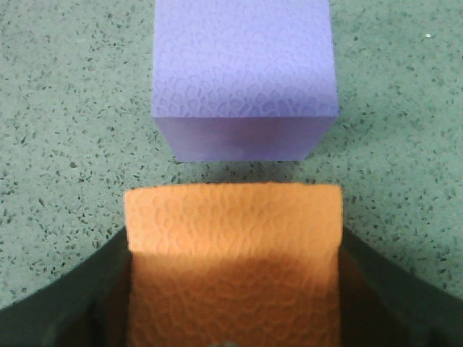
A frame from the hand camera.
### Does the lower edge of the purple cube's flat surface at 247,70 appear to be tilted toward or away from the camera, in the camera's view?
toward the camera

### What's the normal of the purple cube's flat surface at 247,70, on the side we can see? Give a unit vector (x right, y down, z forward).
[-0.01, -0.20, -0.98]

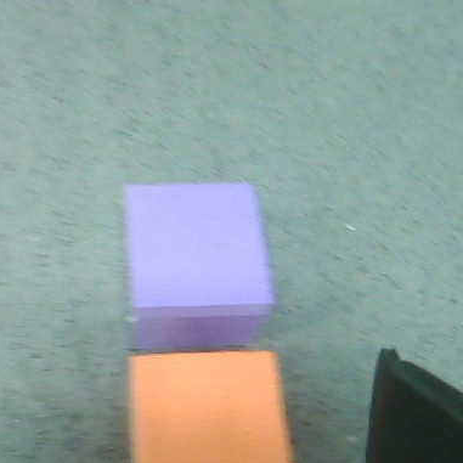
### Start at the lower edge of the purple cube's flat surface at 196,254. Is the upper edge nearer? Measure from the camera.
no

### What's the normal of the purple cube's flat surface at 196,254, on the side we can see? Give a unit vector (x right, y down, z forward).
[0.15, -0.46, -0.88]

